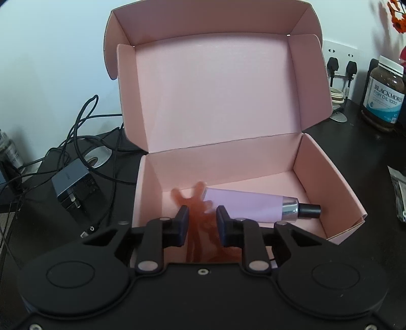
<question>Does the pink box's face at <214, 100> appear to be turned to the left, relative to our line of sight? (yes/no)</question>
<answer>no</answer>
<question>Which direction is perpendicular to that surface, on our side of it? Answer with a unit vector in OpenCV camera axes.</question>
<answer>[0.09, 0.31, -0.94]</answer>
